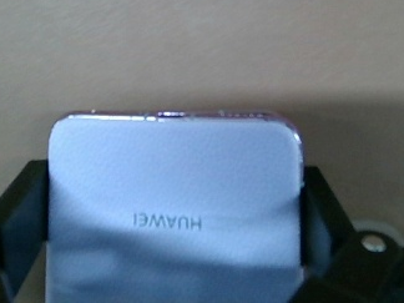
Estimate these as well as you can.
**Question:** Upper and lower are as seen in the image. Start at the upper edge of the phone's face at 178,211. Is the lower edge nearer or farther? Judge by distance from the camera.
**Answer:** farther

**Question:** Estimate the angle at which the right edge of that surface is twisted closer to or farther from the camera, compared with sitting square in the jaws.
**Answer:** closer to the camera by 6 degrees

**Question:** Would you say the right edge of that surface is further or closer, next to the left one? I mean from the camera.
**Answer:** closer

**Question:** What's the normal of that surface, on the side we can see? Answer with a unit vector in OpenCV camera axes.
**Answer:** (-0.12, 0.20, -0.97)

